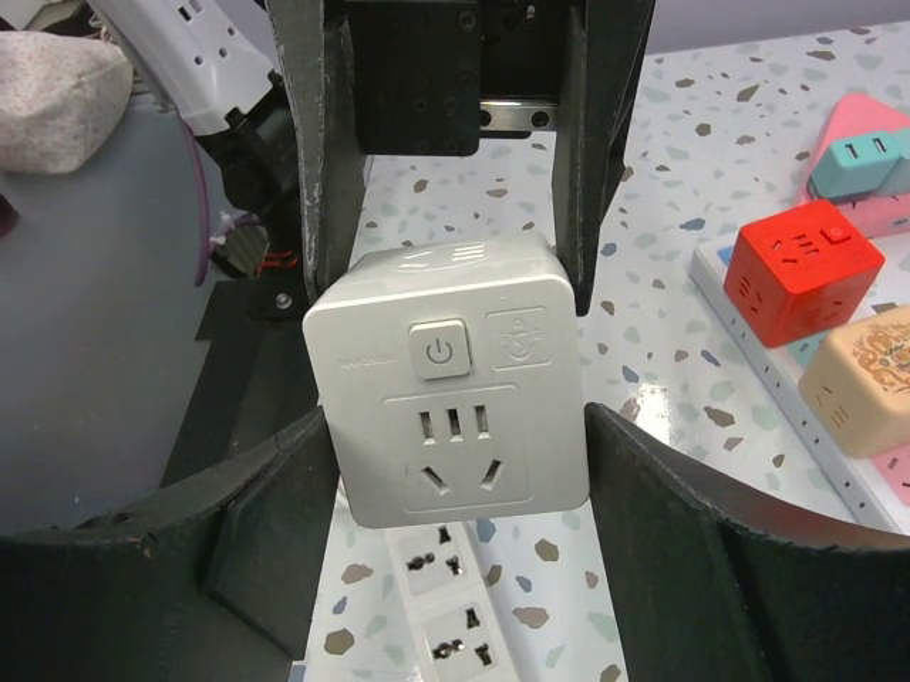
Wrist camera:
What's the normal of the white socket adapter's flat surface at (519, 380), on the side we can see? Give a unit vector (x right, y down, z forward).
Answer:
(-0.07, 0.32, -0.95)
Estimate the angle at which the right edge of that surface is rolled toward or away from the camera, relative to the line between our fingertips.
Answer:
3° toward
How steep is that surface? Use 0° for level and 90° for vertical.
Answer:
52°
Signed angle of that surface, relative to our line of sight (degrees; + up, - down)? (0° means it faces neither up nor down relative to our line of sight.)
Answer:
-22
